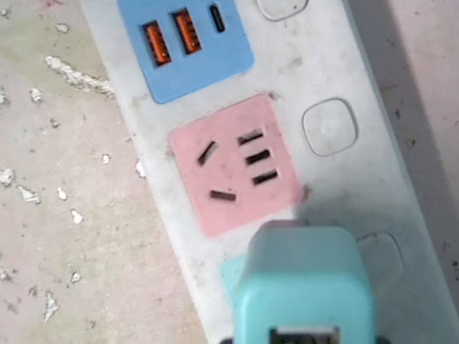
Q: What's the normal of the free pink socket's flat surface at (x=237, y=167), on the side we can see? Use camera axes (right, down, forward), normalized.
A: [-0.17, 0.18, -0.97]
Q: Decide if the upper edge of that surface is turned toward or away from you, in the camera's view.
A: toward
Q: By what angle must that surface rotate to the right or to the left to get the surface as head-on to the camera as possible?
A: turn it right by 9 degrees
